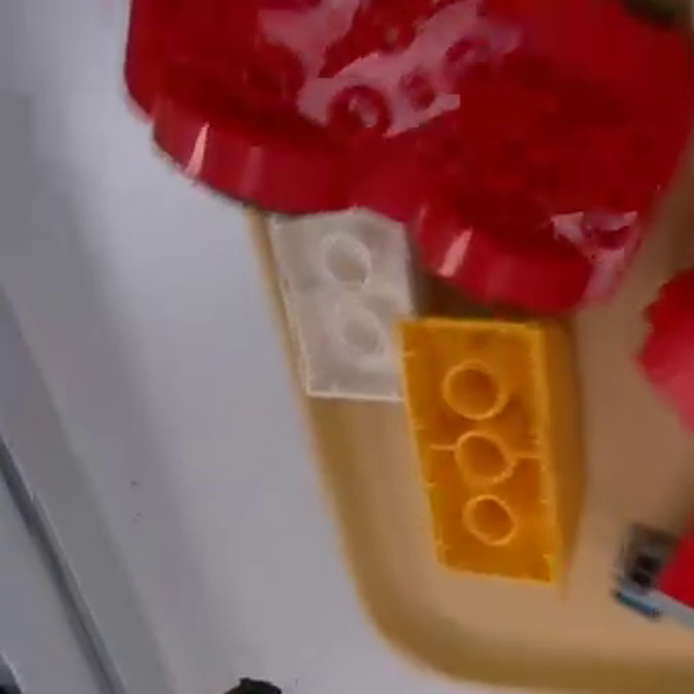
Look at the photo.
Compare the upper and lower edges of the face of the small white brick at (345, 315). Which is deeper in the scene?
Lower
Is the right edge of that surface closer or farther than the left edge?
Closer
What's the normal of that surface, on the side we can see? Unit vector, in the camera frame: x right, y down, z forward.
(-0.56, 0.32, -0.76)
